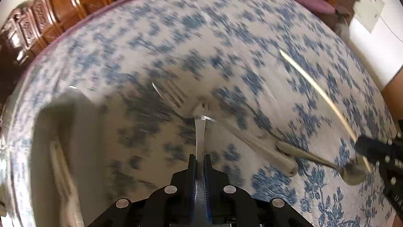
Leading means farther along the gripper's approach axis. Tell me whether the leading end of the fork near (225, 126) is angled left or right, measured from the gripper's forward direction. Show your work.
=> Ends: left (151, 84); right (298, 169)
Axis, right to left (right, down, forward): x=-0.82, y=-0.47, z=0.32
Fingers: x=-0.02, y=-0.22, z=0.97
Result: left
